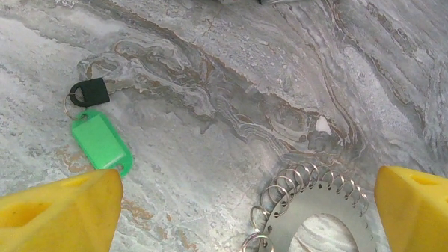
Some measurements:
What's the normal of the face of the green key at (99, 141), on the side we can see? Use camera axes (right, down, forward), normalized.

x=0.46, y=-0.21, z=-0.86

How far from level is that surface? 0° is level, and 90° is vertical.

0 deg

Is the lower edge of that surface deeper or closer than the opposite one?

Closer

